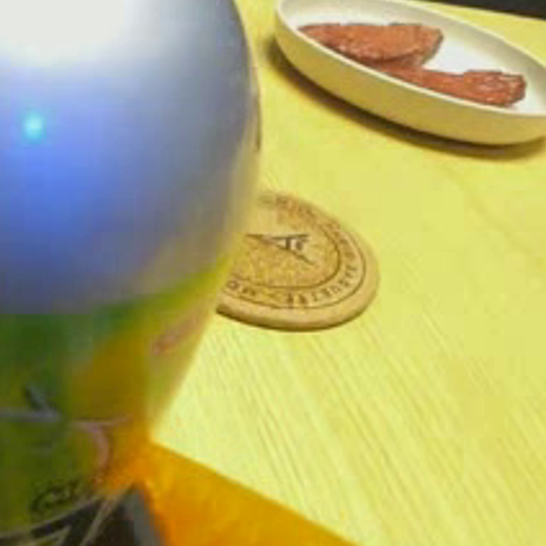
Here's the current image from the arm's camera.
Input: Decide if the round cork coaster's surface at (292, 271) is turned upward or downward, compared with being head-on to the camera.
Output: upward
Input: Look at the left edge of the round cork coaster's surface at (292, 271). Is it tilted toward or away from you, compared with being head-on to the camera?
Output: toward me
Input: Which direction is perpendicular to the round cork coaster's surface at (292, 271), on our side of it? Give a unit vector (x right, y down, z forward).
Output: x=0.35, y=-0.74, z=-0.57
